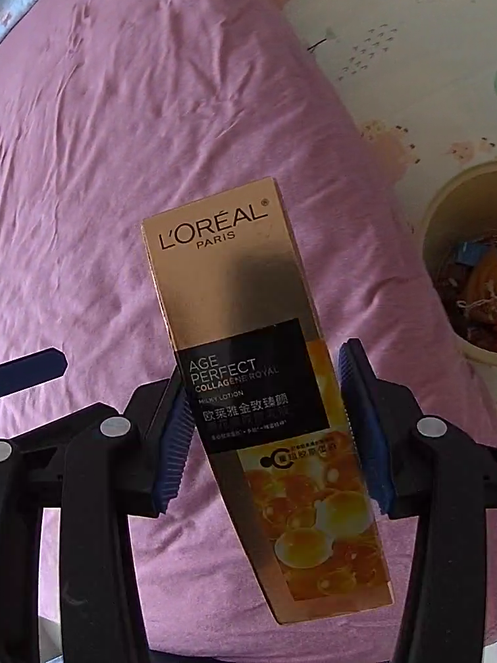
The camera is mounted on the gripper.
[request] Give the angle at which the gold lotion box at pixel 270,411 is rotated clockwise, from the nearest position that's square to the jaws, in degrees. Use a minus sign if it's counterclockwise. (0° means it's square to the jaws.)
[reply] -17
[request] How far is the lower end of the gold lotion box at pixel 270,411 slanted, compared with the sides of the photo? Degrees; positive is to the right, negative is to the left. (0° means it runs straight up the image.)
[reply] 17
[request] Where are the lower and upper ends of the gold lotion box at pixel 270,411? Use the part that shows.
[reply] 339,620 and 210,193
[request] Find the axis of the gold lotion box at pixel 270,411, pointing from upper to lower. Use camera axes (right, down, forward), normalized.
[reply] [0.27, 0.96, 0.04]
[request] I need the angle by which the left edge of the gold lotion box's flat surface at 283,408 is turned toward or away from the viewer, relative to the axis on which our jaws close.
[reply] away by 5 degrees
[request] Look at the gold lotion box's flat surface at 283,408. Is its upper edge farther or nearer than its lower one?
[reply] nearer
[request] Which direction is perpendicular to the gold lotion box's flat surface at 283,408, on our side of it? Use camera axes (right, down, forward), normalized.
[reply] [-0.14, 0.08, -0.99]
